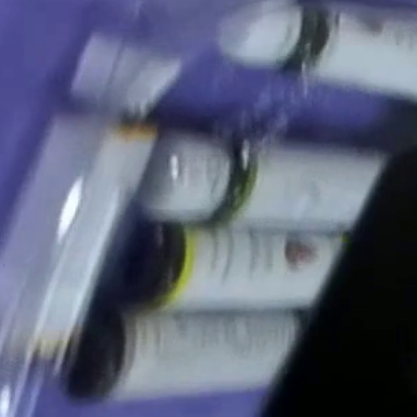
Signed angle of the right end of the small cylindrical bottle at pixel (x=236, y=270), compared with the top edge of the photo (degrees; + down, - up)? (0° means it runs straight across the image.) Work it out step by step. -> Ends: right (x=337, y=273); left (x=127, y=266)
Result: 2
